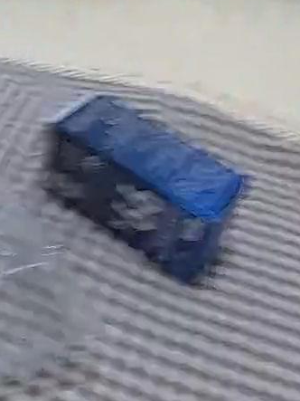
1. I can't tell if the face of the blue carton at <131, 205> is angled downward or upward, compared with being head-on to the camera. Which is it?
down
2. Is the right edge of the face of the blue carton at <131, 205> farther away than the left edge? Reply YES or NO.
NO
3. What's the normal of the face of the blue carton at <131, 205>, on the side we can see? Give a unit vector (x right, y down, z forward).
[-0.48, 0.39, -0.78]
